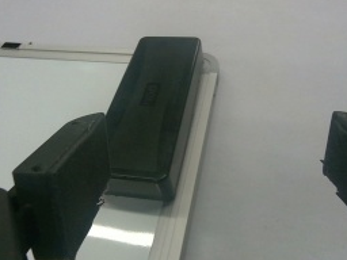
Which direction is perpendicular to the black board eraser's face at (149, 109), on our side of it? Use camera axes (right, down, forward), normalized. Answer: [-0.13, -0.61, -0.78]
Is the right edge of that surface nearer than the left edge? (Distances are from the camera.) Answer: Yes
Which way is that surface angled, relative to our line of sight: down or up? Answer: Up
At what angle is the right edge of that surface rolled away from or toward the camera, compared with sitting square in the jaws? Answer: 4 degrees toward
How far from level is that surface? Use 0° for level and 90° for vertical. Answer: 1 degree
